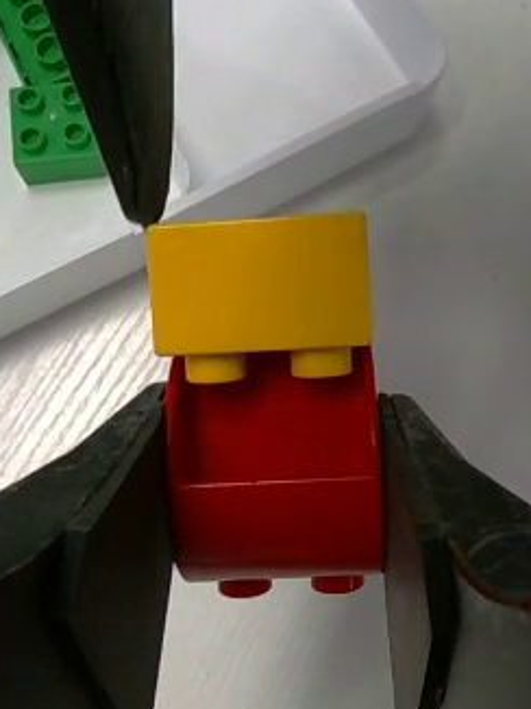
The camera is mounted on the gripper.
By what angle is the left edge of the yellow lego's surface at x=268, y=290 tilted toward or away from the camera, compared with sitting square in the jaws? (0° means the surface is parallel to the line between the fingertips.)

1 degree away.

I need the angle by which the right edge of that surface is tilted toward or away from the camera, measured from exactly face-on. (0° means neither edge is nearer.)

4 degrees toward.

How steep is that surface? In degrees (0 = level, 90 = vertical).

18 degrees.

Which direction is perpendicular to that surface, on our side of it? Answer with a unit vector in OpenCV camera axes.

[-0.07, 0.08, -0.99]

